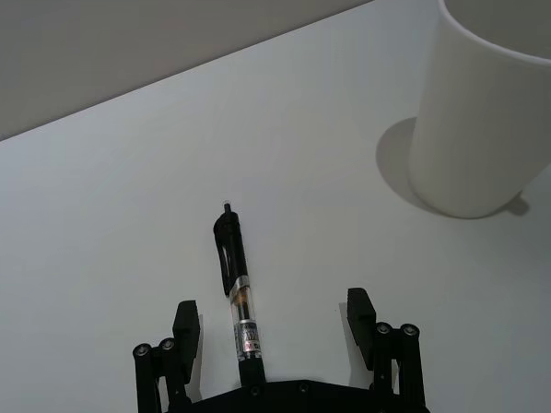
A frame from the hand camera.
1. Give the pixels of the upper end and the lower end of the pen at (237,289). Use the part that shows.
(222,203) and (254,385)
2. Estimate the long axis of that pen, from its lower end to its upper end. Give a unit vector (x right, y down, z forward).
[-0.23, -0.80, 0.56]
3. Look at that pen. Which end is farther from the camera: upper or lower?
The upper end
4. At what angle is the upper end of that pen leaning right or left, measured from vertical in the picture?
10° left
